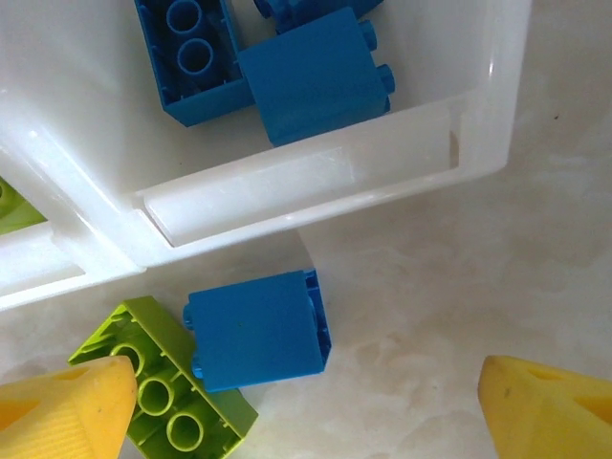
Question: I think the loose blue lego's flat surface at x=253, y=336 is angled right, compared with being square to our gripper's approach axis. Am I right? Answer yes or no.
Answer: no

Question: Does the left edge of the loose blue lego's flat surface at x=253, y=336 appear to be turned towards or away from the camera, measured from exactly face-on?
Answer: away

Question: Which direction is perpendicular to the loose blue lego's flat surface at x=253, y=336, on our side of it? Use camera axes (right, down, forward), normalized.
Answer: (-0.14, -0.10, -0.98)

